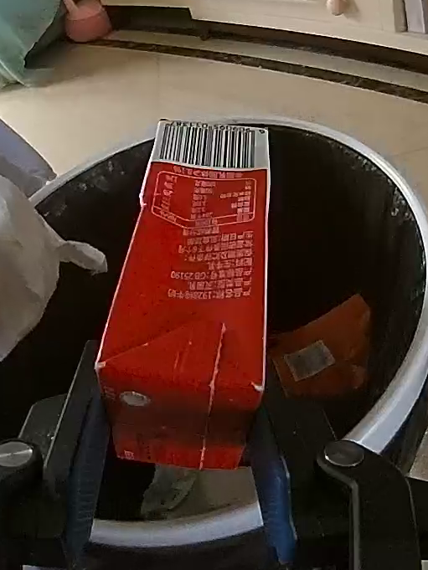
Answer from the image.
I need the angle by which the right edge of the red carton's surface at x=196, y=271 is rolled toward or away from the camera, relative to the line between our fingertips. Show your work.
Normal (right, down, forward): x=0.05, y=-0.62, z=-0.79
Line between the fingertips: x=1.00, y=0.00, z=0.09
Result: toward by 1 degree
